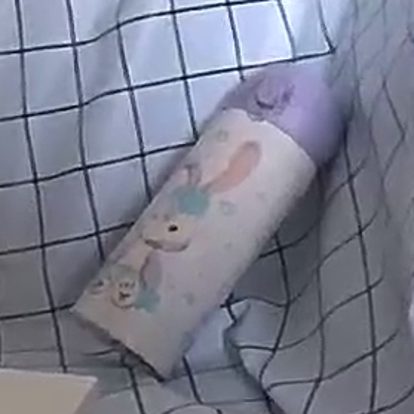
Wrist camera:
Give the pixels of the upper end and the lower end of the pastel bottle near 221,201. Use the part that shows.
326,59 and 118,346
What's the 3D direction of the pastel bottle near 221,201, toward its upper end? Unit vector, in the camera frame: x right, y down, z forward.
[0.56, -0.79, 0.25]
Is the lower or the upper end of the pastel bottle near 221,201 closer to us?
the lower end
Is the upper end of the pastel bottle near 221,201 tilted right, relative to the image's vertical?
yes
